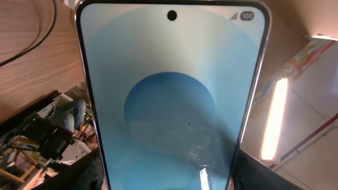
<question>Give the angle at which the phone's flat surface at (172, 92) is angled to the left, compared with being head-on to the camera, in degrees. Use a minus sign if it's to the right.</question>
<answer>1</answer>
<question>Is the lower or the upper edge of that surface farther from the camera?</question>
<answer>lower</answer>
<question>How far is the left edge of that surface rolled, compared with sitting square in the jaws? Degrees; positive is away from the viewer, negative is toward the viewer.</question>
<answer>2</answer>
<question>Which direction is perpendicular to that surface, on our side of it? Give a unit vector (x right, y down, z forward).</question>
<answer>x=-0.04, y=0.41, z=-0.91</answer>
